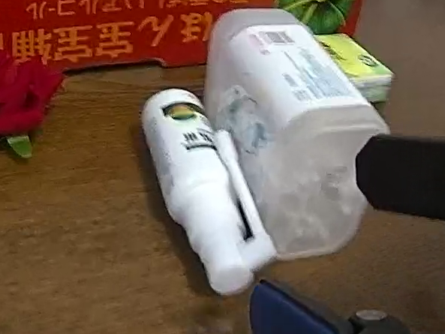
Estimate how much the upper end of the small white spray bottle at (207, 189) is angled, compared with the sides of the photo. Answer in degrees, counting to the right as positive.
-23

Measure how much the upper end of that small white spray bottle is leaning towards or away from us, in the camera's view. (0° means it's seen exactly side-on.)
away by 38°

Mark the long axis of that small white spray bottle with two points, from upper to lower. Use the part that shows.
(163, 90) and (247, 288)

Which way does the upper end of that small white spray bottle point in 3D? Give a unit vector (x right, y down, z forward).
[-0.34, -0.71, 0.62]

